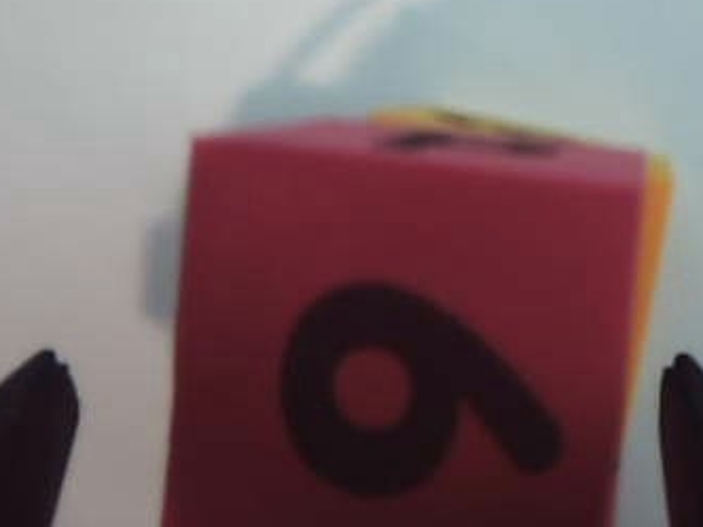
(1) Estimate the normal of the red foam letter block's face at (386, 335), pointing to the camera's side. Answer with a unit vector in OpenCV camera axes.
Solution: x=-0.28, y=0.23, z=-0.93
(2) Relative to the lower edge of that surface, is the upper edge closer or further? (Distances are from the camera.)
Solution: closer
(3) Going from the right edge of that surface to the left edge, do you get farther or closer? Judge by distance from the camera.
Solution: farther
